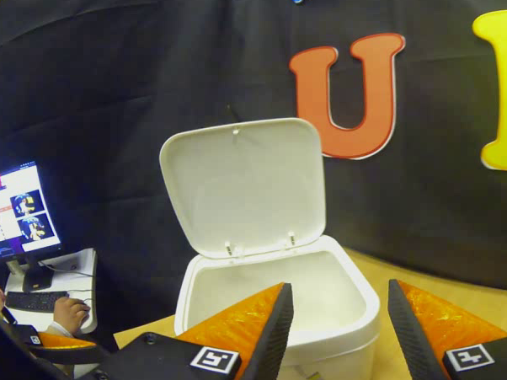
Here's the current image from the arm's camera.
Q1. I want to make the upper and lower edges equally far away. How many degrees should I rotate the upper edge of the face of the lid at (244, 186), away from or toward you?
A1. turn it 25° away from me

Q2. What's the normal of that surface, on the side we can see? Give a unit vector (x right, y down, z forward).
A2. (0.08, 0.43, -0.90)

